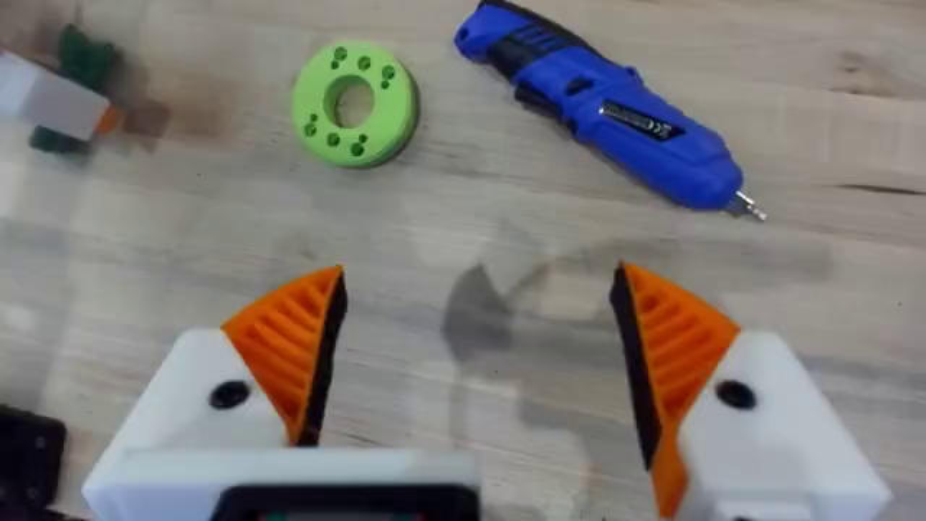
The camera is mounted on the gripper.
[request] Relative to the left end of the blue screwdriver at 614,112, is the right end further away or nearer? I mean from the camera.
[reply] nearer
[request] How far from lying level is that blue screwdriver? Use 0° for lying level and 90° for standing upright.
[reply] 4 degrees
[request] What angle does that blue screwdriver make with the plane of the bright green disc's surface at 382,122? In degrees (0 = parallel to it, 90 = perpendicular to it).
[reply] 4 degrees
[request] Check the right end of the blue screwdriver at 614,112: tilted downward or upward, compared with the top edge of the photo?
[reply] downward
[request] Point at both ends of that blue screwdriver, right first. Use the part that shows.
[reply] 761,222 and 472,7
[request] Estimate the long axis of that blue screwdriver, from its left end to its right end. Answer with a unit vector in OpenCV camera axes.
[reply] x=0.74, y=0.65, z=-0.20
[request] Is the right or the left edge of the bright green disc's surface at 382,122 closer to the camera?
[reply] the right edge
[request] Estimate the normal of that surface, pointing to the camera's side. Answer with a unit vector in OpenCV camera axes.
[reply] x=-0.17, y=-0.01, z=-0.98
